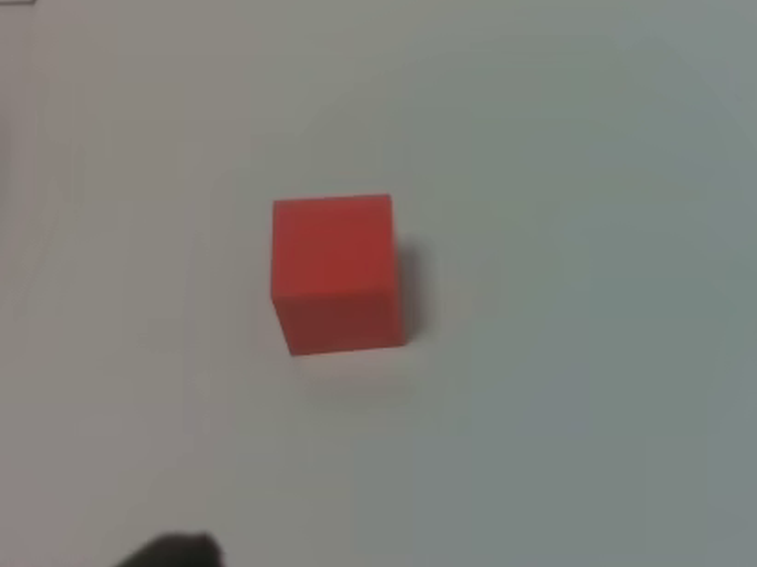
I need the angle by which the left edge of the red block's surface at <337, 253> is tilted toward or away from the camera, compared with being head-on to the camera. away from the camera by 7 deg
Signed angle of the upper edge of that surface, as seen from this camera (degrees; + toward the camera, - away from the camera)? -35
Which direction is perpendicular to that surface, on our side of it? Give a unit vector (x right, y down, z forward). (-0.08, -0.55, -0.83)
